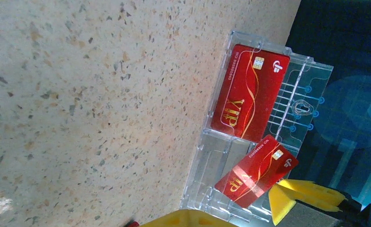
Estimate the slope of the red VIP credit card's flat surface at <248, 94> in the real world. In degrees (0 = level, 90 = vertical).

78°.

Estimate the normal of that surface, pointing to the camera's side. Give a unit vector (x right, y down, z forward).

x=-0.26, y=0.10, z=-0.96

